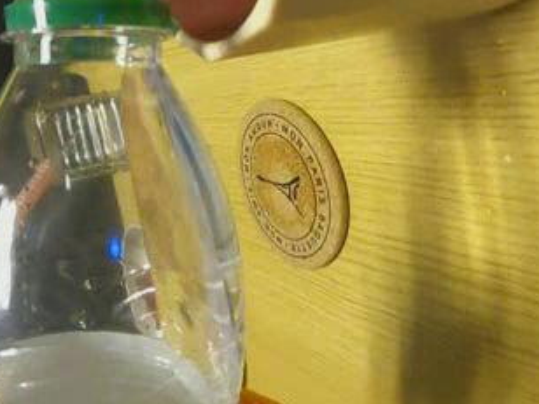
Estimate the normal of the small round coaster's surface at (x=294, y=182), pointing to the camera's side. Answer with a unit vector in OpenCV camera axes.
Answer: x=-0.85, y=0.25, z=-0.47
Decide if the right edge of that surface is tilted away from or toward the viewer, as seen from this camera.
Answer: Toward the viewer.
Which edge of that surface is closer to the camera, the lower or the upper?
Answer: The upper edge.
